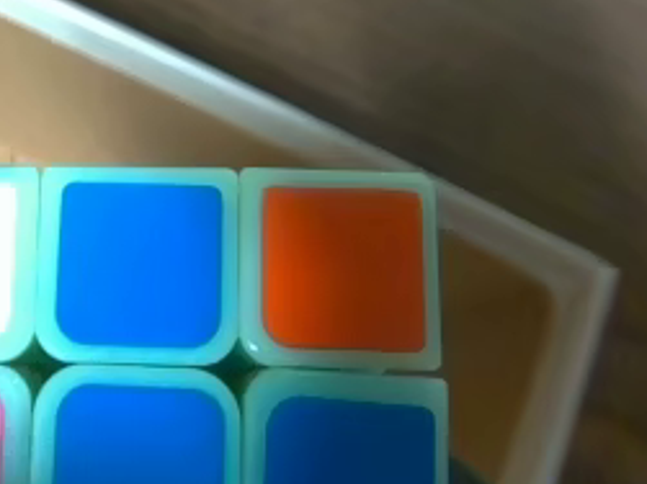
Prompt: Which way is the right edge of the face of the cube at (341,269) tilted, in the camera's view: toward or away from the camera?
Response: Away.

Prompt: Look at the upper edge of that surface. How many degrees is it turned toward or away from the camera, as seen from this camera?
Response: 8° away.

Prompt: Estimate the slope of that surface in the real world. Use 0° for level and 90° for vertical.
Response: 5°.

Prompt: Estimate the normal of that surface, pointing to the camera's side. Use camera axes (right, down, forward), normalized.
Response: [0.22, -0.17, -0.96]

